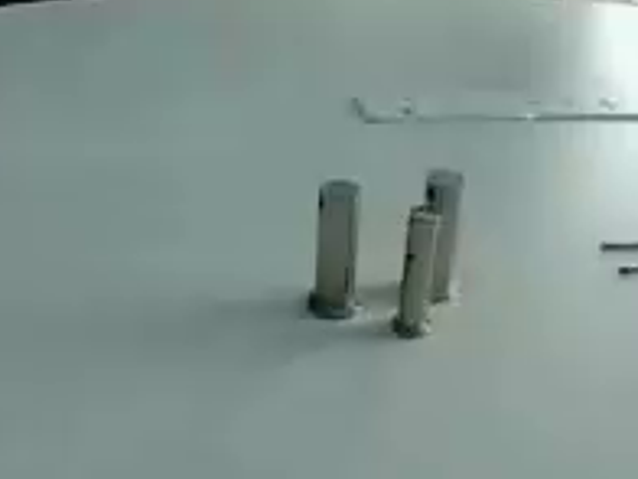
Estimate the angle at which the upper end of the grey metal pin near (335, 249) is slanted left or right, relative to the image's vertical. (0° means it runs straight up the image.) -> Right by 4 deg
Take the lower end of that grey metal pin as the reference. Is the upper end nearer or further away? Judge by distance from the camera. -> Nearer
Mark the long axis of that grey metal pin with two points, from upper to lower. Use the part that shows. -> (340, 181) and (331, 318)
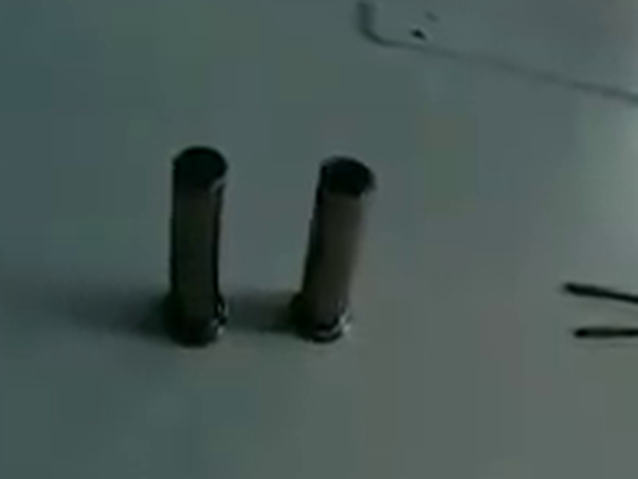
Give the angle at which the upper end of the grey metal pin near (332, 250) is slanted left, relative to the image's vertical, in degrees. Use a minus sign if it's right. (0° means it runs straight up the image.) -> -11
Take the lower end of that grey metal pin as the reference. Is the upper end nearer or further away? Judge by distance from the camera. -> Nearer
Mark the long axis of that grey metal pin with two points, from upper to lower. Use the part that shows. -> (352, 159) and (317, 341)
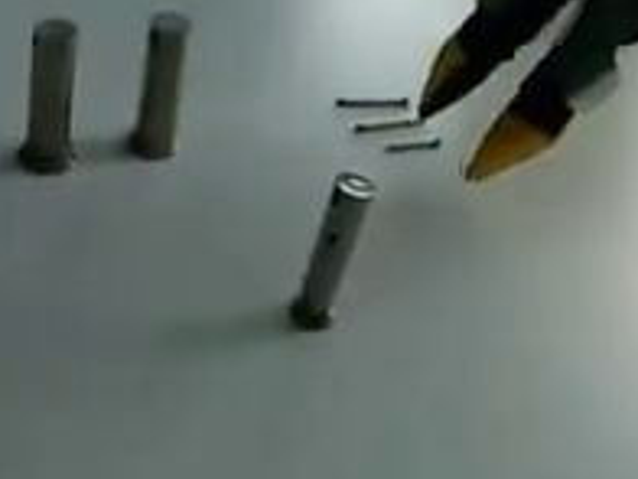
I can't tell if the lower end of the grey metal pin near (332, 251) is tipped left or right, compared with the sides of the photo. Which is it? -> Left
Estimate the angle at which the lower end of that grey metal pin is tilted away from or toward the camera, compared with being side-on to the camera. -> Away by 40 deg
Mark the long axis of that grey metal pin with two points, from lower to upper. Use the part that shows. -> (305, 328) and (358, 174)
